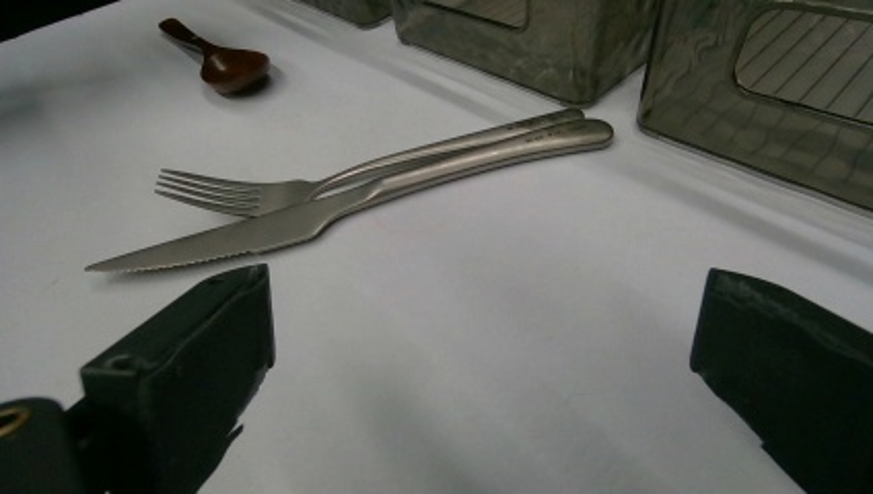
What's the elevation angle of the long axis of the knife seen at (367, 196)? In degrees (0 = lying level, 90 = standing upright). 0°
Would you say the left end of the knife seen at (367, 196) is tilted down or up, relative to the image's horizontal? down
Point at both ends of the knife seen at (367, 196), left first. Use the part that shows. (93, 284) and (610, 120)
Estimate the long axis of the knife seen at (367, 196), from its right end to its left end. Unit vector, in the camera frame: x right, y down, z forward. x=-0.95, y=0.31, z=-0.09
